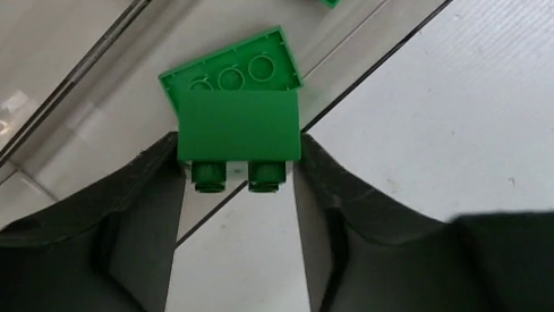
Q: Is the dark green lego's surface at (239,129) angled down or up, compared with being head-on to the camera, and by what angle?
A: 6° up
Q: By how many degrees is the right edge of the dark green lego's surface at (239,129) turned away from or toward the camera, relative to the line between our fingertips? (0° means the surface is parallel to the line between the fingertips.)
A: 0°
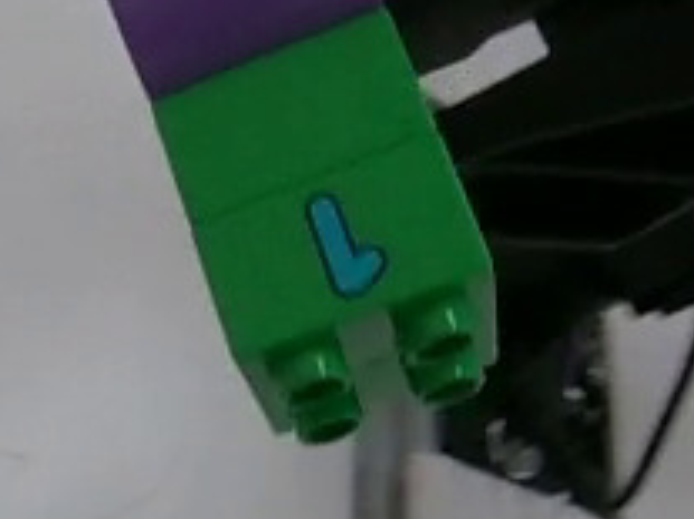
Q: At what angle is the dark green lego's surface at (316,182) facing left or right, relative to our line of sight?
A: 6° left
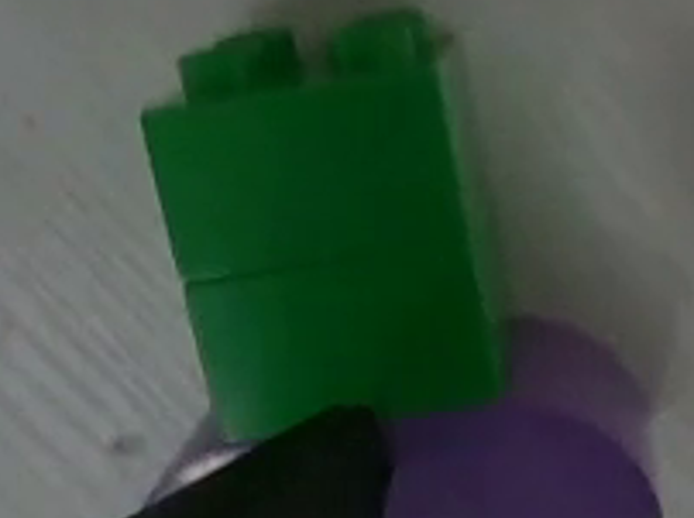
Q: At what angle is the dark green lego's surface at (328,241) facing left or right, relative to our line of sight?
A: 10° left
